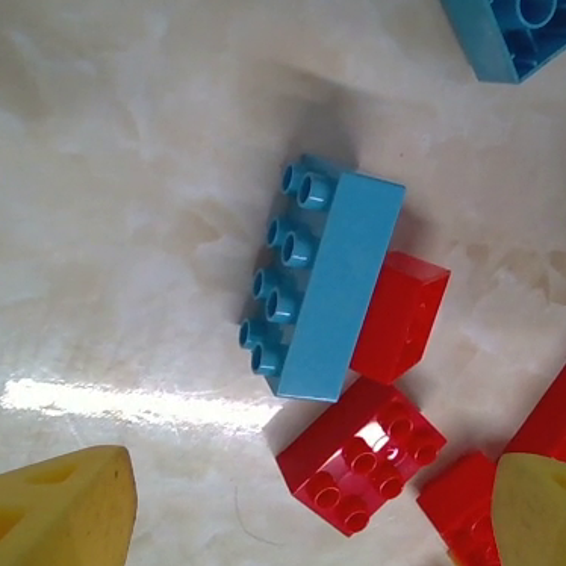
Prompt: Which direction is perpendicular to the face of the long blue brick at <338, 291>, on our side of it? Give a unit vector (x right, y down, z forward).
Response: x=0.25, y=0.33, z=-0.91

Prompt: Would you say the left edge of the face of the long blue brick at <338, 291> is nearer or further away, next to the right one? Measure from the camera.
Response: nearer

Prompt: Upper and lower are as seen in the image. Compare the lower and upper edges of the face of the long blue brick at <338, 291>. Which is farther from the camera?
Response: lower

